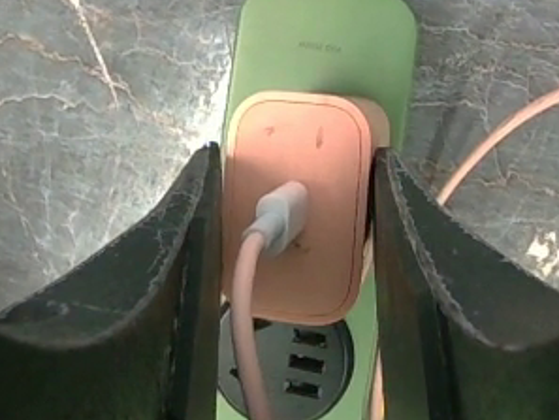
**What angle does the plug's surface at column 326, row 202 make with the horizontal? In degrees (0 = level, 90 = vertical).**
5 degrees

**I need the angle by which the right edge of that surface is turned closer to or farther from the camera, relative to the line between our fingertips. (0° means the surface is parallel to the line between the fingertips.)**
5 degrees closer

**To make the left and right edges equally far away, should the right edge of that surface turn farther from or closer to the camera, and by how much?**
Turn it 4 degrees farther from the camera

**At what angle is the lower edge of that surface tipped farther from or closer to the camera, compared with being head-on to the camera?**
7 degrees farther

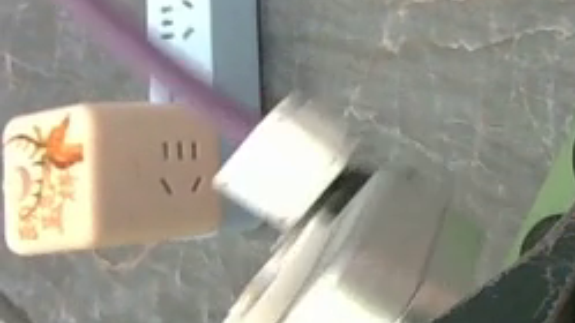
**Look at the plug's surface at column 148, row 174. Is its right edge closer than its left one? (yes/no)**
No

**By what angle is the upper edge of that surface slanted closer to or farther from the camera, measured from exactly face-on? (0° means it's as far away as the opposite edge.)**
2 degrees farther

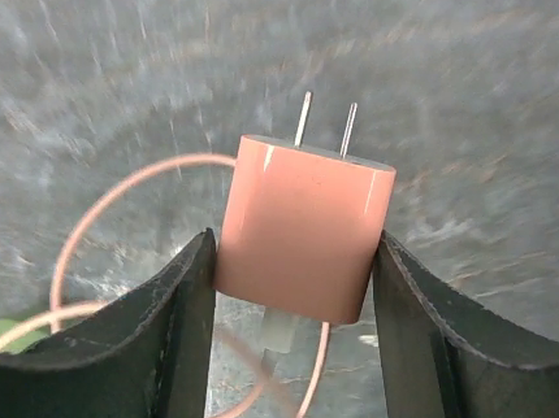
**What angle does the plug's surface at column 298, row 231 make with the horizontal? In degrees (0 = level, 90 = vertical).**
10 degrees

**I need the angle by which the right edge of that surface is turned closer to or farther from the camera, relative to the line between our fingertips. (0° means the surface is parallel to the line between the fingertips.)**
2 degrees closer

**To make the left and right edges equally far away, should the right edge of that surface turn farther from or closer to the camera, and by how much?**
Turn it 3 degrees farther from the camera

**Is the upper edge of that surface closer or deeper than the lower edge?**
Closer

